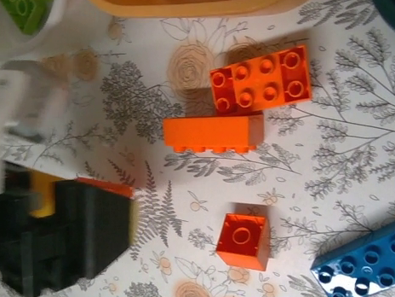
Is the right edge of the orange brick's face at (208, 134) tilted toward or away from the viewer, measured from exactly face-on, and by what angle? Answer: Toward by 27°.
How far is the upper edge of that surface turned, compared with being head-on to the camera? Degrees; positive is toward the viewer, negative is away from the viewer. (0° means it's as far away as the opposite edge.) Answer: 7
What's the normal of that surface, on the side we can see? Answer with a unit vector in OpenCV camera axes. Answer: x=-0.48, y=0.14, z=-0.87
